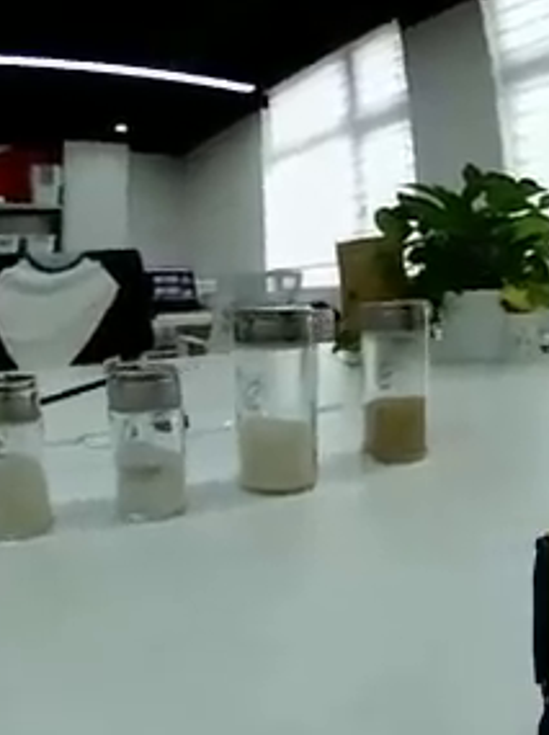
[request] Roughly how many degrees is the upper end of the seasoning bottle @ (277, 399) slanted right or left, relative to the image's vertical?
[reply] 1 degree right
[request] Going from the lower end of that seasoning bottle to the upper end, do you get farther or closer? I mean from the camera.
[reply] closer
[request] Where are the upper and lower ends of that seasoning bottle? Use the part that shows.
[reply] (279, 307) and (275, 491)
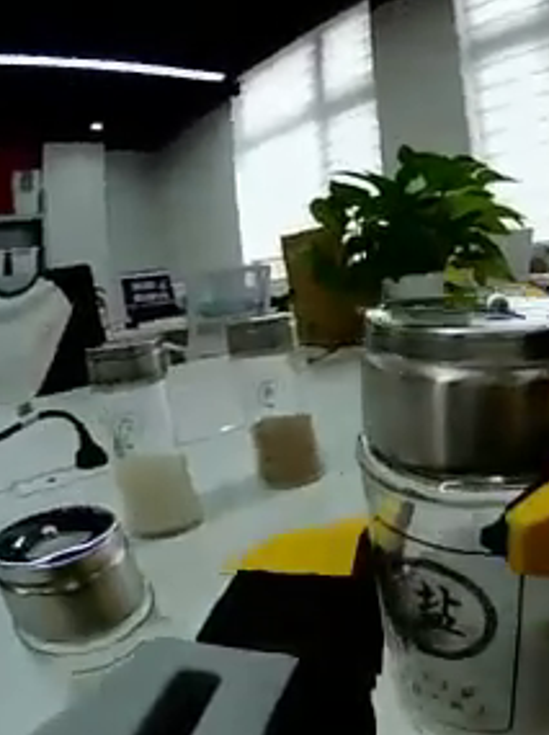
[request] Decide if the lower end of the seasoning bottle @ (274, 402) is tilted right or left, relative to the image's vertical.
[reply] right
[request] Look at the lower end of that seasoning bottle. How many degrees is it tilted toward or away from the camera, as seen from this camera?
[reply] 12 degrees away
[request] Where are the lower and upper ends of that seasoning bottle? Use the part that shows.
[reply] (295, 487) and (258, 316)
